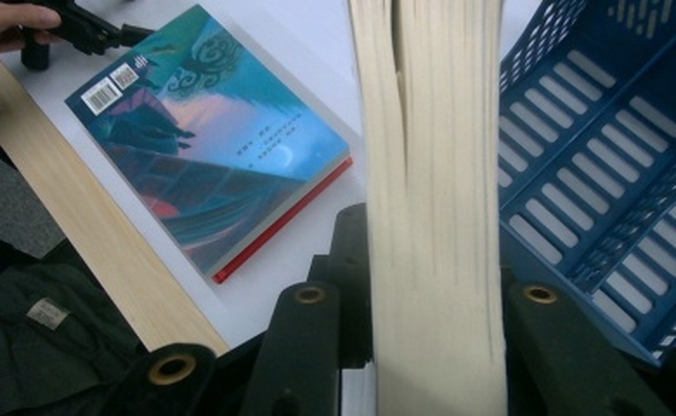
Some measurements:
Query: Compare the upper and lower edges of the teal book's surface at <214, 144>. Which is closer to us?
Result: the lower edge
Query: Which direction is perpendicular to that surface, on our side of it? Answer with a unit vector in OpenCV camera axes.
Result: [-0.13, -0.28, -0.95]
